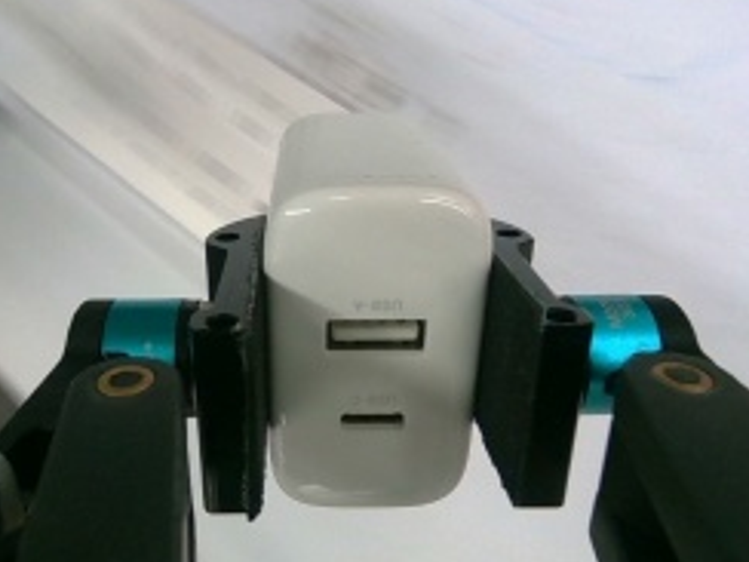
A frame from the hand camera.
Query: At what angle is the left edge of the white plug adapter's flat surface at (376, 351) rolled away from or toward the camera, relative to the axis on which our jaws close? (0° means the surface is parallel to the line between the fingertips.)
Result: 1 deg away.
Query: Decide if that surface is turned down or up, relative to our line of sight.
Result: Down.
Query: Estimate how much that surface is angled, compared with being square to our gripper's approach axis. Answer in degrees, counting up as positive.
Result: -1
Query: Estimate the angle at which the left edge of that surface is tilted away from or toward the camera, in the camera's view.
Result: 6 deg toward.
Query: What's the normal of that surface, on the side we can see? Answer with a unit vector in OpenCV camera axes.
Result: (0.09, 0.33, -0.94)
